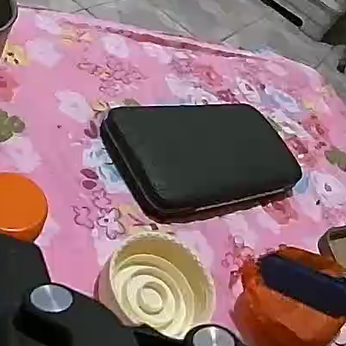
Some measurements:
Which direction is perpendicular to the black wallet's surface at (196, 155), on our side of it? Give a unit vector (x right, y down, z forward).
(0.49, -0.63, -0.61)

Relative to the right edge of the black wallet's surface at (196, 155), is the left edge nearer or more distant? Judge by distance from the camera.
Nearer.

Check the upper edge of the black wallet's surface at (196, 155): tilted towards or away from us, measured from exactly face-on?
Away.

